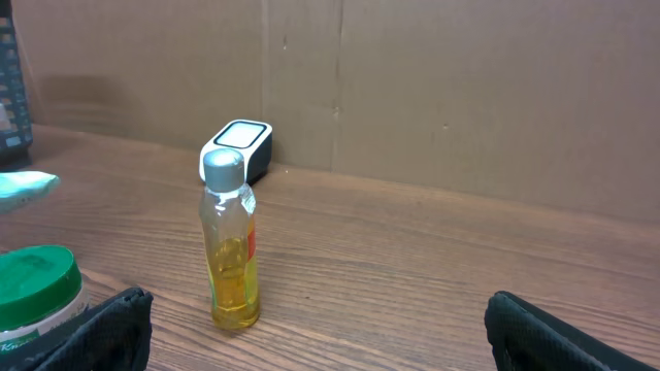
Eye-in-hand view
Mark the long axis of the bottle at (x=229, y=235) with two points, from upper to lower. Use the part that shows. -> (x=223, y=148) and (x=236, y=328)
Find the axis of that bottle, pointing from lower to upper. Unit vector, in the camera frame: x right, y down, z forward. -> x=0.03, y=-0.94, z=-0.33
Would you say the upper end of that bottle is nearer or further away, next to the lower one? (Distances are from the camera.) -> Nearer.
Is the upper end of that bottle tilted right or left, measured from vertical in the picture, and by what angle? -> 4° left.
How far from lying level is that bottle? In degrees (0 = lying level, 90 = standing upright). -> 84°.
